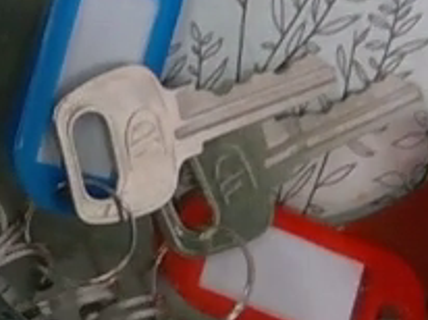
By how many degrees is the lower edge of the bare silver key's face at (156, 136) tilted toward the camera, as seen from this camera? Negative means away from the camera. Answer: -3
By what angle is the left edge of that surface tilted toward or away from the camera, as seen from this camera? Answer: 33° toward.
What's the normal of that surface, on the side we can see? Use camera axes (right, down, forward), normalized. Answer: (0.59, 0.07, -0.81)
